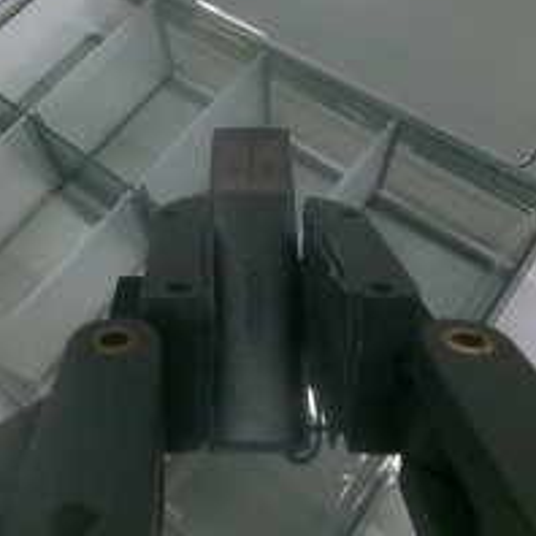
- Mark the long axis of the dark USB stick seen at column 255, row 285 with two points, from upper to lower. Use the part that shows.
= column 248, row 129 and column 263, row 450
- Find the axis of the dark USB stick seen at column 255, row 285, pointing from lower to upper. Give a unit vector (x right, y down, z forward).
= x=-0.05, y=-0.86, z=0.51
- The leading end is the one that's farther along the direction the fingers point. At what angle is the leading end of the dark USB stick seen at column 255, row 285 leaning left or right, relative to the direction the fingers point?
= 1 degree right.
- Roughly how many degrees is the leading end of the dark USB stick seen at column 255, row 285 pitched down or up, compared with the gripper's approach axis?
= 36 degrees up.
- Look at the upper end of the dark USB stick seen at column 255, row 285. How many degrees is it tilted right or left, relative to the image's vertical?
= 3 degrees left.
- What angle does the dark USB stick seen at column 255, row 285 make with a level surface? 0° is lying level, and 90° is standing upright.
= 9 degrees.
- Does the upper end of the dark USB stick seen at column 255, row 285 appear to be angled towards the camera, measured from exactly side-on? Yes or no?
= No.
